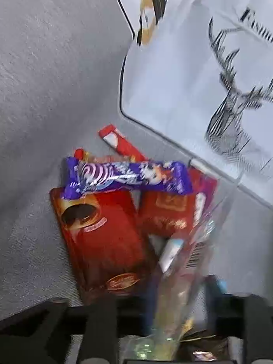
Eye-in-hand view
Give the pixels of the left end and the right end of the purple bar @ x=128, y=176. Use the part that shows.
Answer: x=63, y=177 and x=193, y=177
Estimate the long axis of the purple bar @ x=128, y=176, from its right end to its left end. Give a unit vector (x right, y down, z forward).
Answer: (-0.94, 0.00, -0.35)
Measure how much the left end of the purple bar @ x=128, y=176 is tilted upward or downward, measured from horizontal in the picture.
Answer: 0 degrees
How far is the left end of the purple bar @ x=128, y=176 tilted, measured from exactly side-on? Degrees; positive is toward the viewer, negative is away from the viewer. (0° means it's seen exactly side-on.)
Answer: 20
